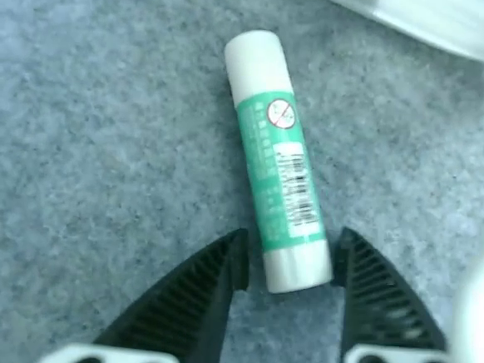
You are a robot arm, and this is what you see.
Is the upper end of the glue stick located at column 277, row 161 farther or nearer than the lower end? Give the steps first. Ends: upper column 250, row 30; lower column 304, row 289
Axis, lower to upper (right, down, forward): (-0.18, -0.97, 0.16)
Result: farther
